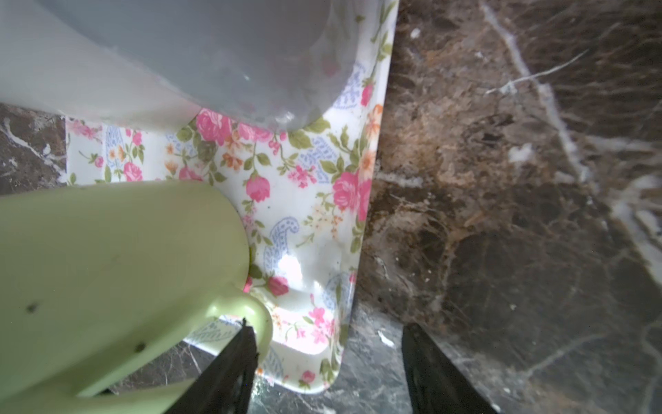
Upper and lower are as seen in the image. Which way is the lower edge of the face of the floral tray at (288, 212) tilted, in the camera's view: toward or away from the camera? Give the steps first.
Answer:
Normal (right, down, forward): [-0.30, 0.11, -0.95]
Result: Away from the camera.
